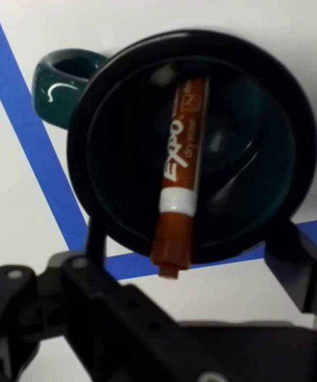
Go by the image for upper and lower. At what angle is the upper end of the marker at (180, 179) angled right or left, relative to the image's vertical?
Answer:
Right by 7 deg
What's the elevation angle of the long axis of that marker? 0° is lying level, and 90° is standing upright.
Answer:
48 deg
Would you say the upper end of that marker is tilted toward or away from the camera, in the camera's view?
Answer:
Away
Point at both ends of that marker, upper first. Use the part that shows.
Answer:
(193, 76) and (167, 278)
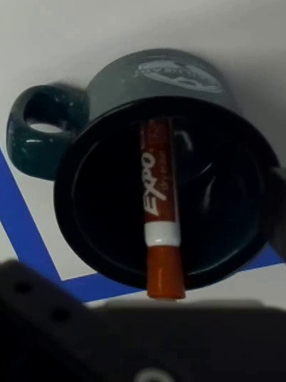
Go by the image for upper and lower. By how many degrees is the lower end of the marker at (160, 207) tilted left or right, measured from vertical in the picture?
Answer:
Right by 4 deg
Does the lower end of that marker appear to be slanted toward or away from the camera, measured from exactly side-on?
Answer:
Toward
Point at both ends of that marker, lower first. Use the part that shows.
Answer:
(166, 300) and (154, 120)
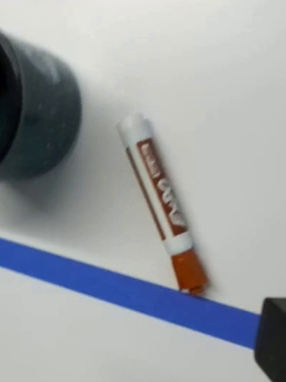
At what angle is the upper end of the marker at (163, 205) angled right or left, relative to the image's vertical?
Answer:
Left by 22 deg
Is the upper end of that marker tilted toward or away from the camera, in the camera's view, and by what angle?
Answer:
Away by 3 deg
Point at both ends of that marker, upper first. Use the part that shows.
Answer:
(127, 116) and (199, 294)
